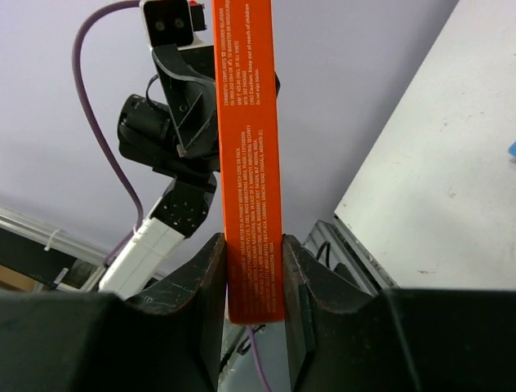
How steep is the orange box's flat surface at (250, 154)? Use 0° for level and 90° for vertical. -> 81°
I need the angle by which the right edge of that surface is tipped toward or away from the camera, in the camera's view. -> 0°
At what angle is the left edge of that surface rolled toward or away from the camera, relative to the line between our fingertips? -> 1° toward
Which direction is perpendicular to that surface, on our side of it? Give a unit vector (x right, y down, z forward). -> (0.03, 0.03, -1.00)
